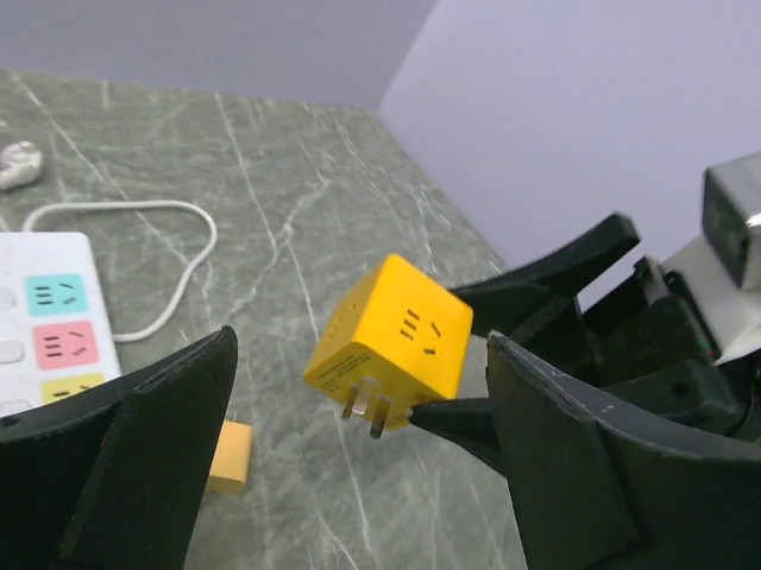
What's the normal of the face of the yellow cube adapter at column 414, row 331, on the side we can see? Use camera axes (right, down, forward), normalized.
(0.52, -0.48, -0.71)
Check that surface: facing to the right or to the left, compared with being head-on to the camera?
to the right
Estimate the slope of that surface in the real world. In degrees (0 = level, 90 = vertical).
10°
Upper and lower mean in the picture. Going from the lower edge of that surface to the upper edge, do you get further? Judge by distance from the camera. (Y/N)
Y
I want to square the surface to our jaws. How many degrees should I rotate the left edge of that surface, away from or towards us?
turn it away from us by 31°
